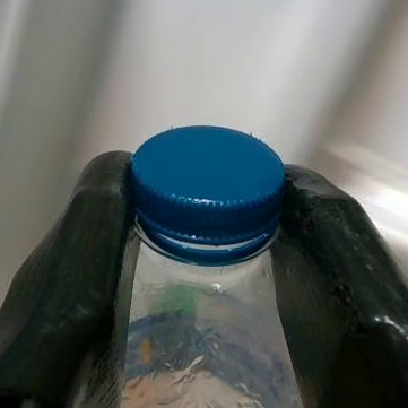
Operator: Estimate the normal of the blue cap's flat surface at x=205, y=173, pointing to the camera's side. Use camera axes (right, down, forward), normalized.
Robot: x=0.04, y=-0.82, z=-0.57
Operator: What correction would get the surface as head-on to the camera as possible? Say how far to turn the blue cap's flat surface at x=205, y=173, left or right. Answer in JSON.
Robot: {"turn": "left", "degrees": 4}
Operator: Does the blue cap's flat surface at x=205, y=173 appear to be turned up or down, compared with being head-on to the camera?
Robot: up
